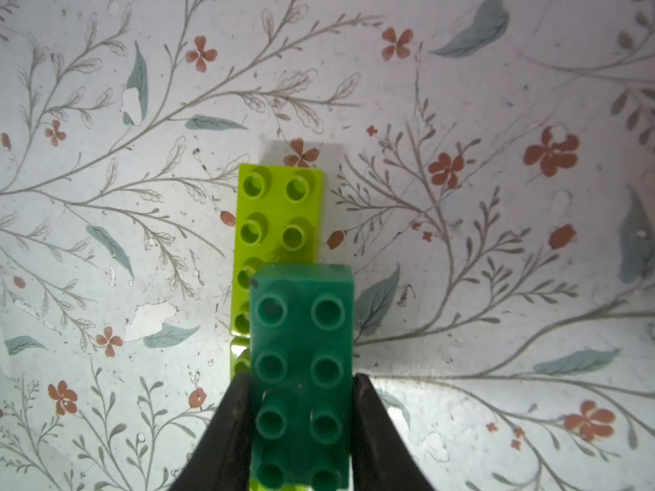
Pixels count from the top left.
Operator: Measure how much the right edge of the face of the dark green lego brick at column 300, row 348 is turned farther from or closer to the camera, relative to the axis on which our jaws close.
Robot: closer to the camera by 1°
